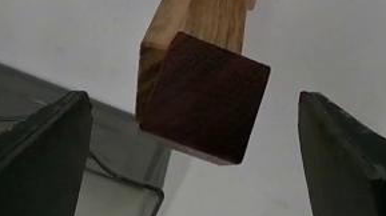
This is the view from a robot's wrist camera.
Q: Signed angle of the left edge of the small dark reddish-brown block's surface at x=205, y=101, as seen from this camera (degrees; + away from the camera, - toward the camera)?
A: 4
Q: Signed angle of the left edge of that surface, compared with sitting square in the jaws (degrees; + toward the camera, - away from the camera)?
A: -3
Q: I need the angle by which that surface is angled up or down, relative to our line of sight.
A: Up by 5°
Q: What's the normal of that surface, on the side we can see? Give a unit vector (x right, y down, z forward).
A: (-0.09, -0.07, -0.99)
